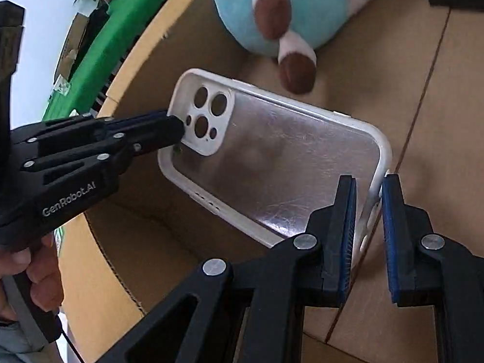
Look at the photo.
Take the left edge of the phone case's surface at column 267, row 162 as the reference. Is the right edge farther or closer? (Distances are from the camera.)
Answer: Closer.
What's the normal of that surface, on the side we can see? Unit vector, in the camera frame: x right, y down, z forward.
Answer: (-0.60, -0.05, -0.80)
